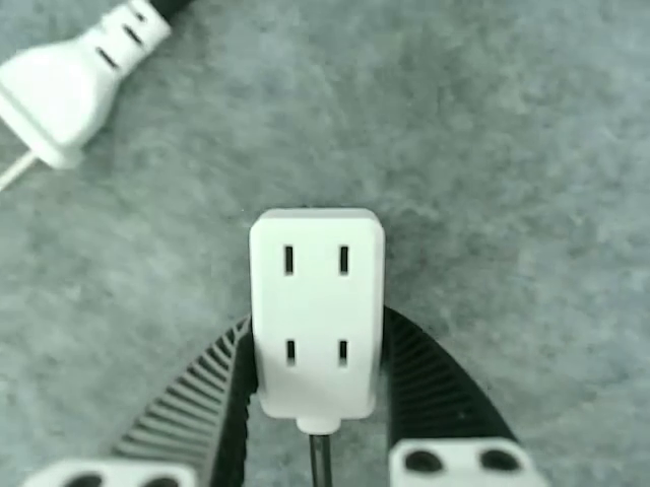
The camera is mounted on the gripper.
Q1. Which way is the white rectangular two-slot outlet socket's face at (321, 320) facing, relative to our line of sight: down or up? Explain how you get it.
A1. Normal (right, down, forward): [-0.03, 0.26, -0.97]
Result: down

